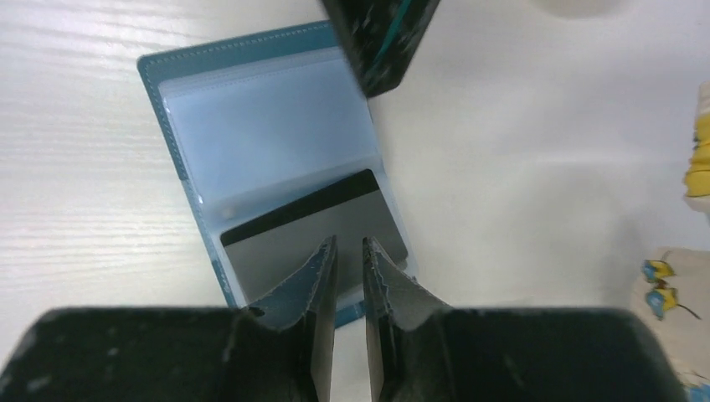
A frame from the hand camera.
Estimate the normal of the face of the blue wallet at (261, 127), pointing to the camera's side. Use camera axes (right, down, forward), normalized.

x=0.32, y=0.06, z=-0.94

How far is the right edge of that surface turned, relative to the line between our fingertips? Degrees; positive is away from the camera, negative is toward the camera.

19

